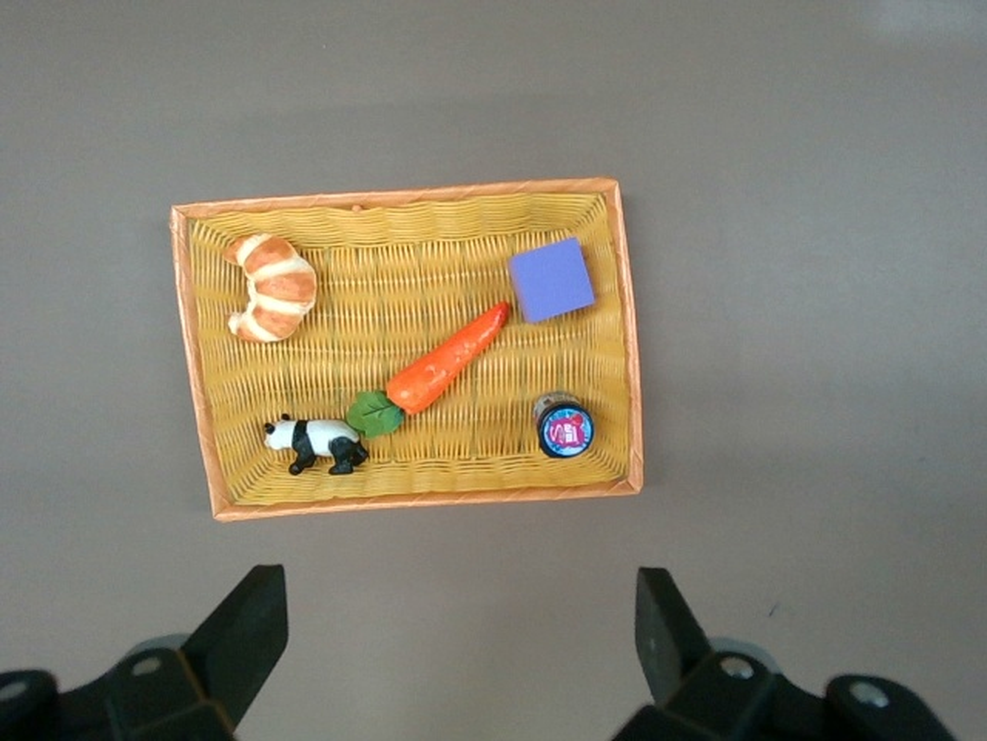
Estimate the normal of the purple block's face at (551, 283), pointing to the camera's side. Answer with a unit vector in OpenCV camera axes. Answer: [0.01, 0.08, -1.00]
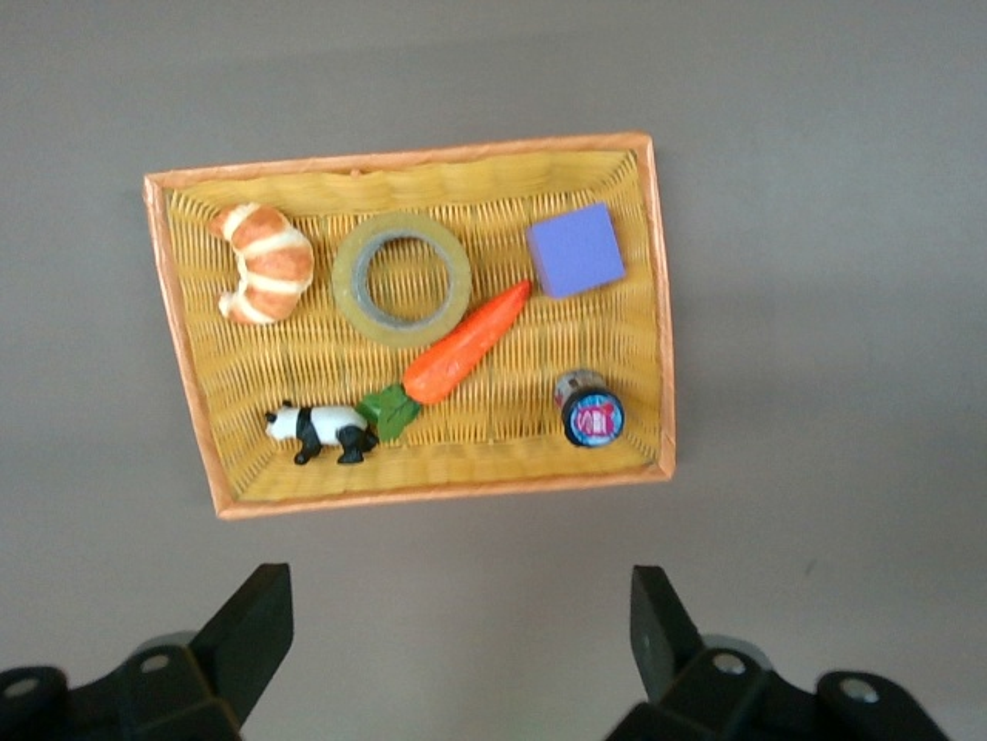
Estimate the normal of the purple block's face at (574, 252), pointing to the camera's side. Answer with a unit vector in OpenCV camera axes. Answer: [0.03, 0.18, -0.98]
